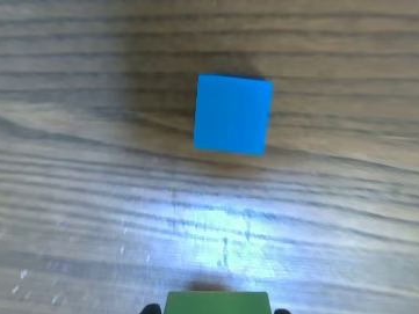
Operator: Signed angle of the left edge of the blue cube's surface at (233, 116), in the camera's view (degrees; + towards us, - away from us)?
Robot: -1
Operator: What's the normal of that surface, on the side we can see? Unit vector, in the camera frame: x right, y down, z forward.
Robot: (-0.09, 0.15, -0.98)
